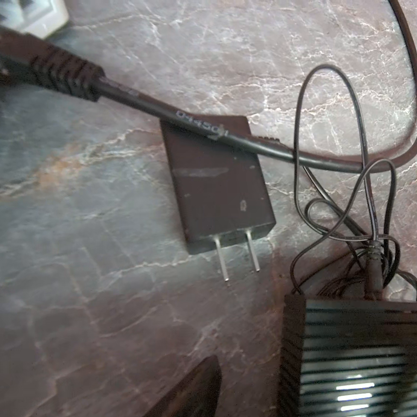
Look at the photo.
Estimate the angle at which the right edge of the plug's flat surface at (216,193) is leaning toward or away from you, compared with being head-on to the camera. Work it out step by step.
Normal (right, down, forward): (0.00, -0.32, -0.95)
Result: away by 2°
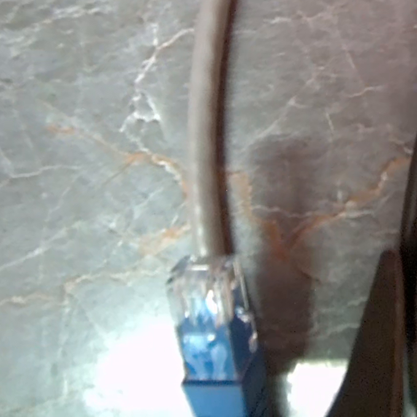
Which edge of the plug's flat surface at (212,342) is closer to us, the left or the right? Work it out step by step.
Normal (right, down, forward): (-0.47, 0.43, -0.77)
Result: right
